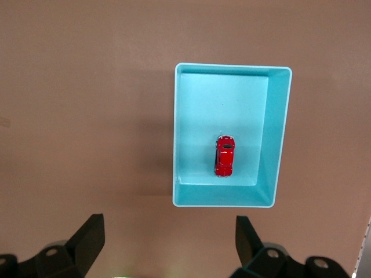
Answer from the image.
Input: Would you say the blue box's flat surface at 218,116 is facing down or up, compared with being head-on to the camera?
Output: down
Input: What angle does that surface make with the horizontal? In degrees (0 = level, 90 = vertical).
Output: 1 degree
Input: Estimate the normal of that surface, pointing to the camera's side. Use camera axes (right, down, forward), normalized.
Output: x=0.01, y=0.24, z=-0.97
